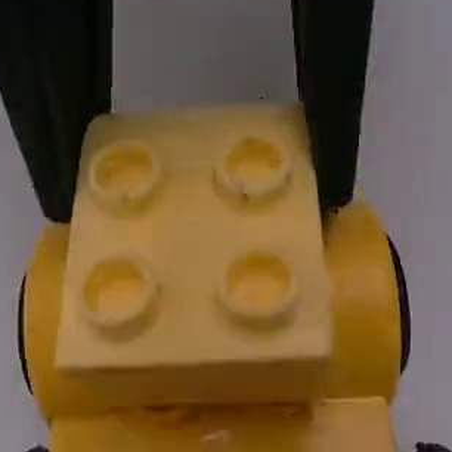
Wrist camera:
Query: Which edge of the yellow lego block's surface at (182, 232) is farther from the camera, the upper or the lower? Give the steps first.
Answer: Normal (right, down, forward): x=-0.05, y=-0.54, z=-0.84
Result: the upper edge
